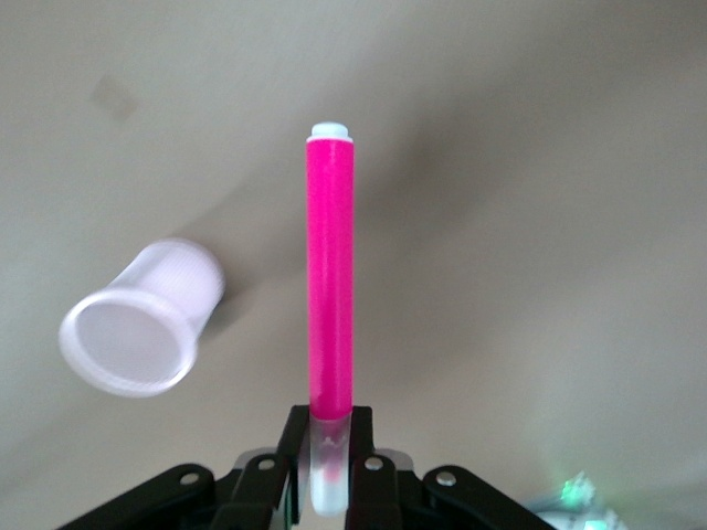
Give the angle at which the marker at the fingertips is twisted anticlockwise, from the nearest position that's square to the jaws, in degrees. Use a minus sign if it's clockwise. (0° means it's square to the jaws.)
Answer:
-2
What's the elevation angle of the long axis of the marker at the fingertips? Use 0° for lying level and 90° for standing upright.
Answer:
17°.
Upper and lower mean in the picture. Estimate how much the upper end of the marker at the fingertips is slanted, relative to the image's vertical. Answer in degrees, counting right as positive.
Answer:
1
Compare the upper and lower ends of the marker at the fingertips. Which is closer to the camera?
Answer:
The upper end.
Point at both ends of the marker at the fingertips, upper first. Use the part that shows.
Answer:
x=332, y=123 and x=328, y=515
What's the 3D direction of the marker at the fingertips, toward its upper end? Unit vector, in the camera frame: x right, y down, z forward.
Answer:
(0.02, -0.98, -0.19)
